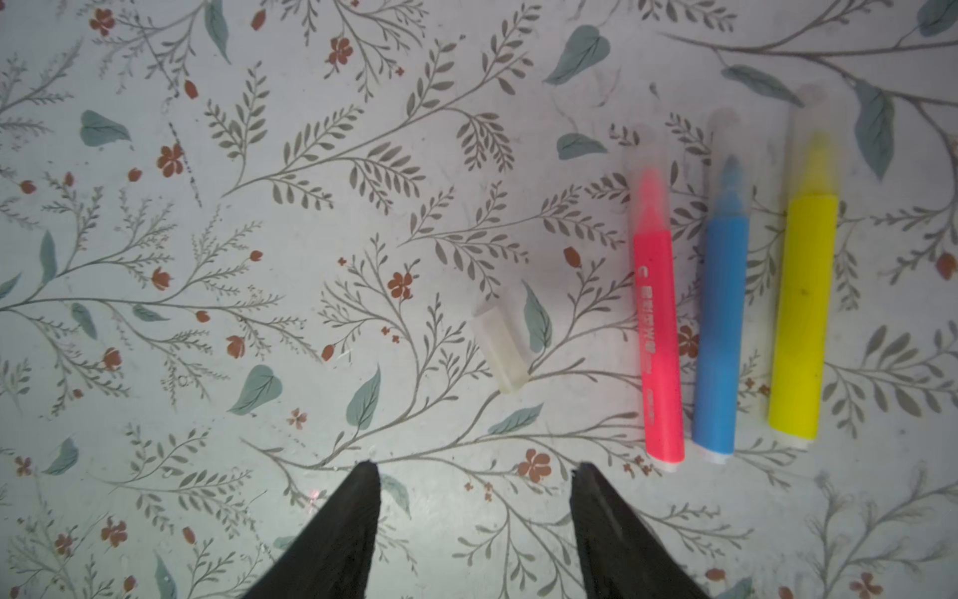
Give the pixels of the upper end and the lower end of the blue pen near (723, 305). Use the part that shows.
(735, 151) and (711, 458)
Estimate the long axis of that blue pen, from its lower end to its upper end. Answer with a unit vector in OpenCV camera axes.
x=0.05, y=-1.00, z=-0.06
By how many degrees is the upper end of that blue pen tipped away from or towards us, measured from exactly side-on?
2 degrees towards.
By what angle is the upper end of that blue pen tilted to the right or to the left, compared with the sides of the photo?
4 degrees right.
